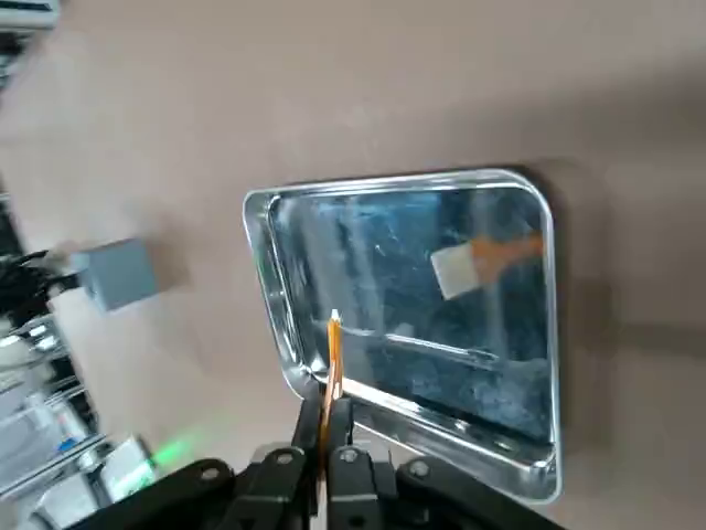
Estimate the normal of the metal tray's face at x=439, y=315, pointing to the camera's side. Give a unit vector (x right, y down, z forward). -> (-0.68, 0.32, -0.66)
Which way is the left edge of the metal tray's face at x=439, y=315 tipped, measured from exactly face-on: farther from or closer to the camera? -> farther
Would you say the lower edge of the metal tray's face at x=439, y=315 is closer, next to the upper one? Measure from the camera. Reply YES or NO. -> NO
